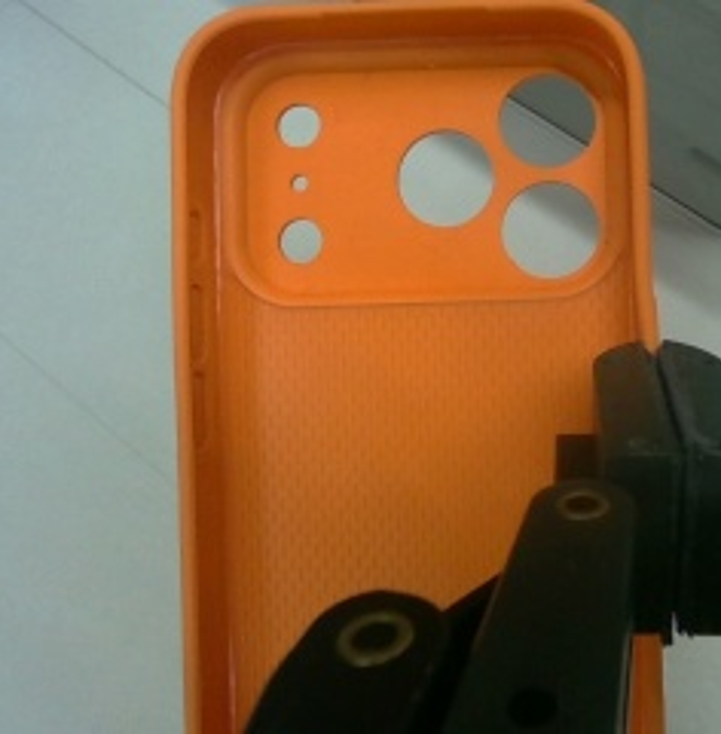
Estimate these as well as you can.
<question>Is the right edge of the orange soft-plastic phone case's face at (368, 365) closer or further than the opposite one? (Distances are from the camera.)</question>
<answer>closer</answer>
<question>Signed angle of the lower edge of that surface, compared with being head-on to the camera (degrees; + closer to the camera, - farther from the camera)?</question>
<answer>0</answer>
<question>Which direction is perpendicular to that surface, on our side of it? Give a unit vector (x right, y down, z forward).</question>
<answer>x=-0.31, y=0.00, z=-0.95</answer>
